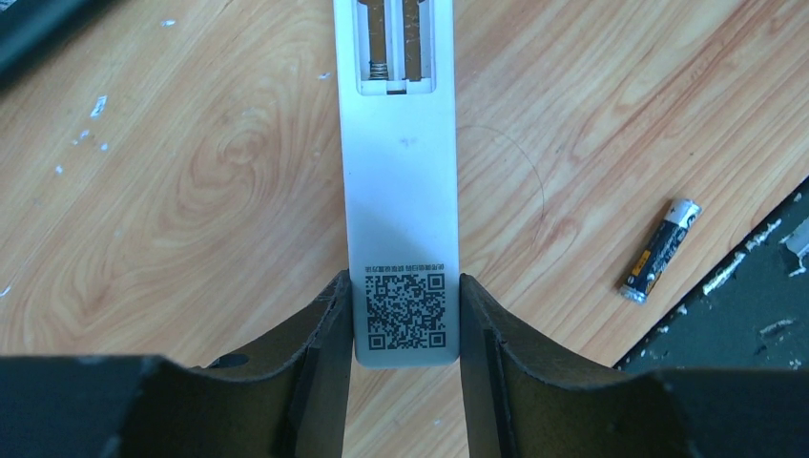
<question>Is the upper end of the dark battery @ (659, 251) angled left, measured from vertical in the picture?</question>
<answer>no</answer>
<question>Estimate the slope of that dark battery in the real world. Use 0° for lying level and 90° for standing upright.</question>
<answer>1°</answer>
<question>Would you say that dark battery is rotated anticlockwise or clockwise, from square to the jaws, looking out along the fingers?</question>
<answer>clockwise</answer>
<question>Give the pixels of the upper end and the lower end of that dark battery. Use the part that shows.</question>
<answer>(689, 199) and (629, 299)</answer>
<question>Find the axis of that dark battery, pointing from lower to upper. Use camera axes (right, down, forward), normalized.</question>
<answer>(0.45, -0.88, -0.13)</answer>
